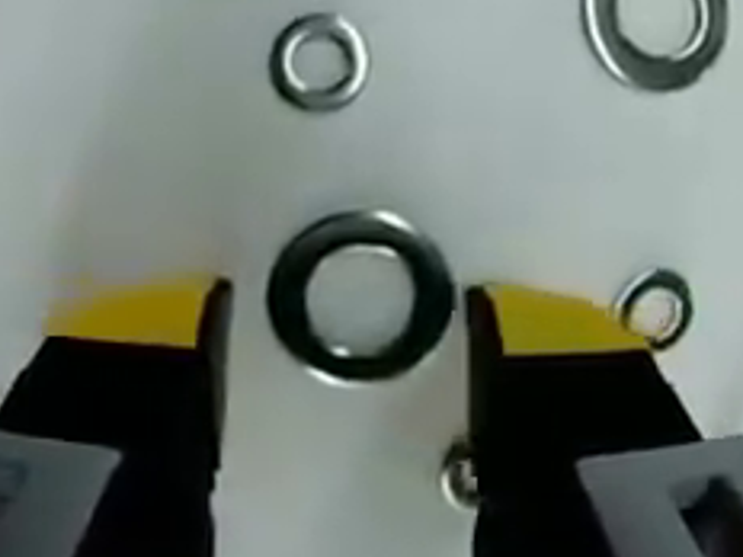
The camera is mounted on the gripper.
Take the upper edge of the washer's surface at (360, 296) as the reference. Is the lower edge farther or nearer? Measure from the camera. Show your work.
Normal (right, down, forward): [0.05, 0.18, -0.98]
Result: farther

